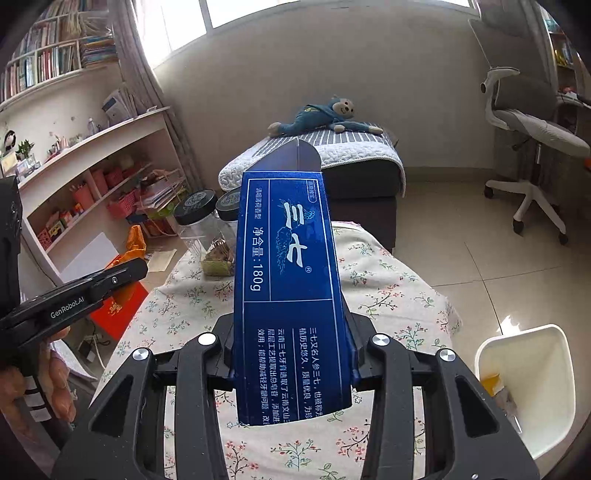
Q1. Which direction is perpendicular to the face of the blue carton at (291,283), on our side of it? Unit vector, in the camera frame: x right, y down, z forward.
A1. [0.14, -0.42, -0.90]

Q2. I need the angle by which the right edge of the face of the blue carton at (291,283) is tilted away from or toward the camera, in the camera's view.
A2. 7° away

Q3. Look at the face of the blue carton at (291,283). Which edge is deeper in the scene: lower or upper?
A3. upper

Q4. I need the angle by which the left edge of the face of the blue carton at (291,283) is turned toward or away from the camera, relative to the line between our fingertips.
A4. 8° toward

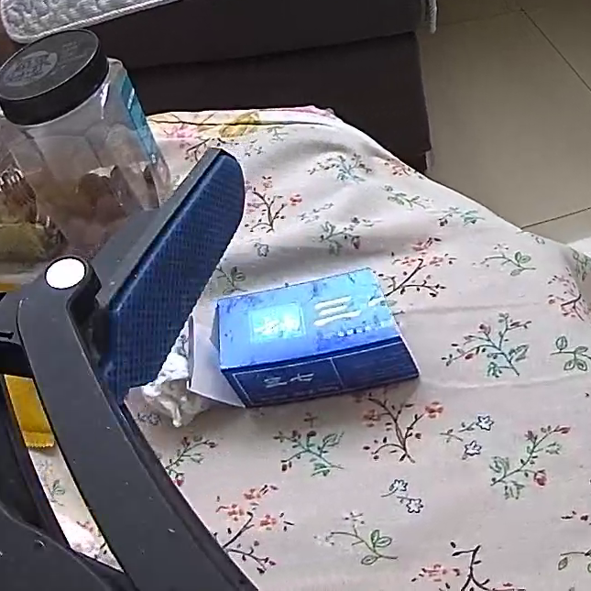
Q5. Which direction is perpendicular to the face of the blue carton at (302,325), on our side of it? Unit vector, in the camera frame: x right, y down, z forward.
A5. [-0.25, -0.57, -0.78]

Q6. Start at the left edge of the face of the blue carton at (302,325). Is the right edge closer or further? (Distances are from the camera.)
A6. closer

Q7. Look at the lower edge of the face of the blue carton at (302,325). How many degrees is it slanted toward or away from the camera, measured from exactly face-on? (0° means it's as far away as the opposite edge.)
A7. 33° toward

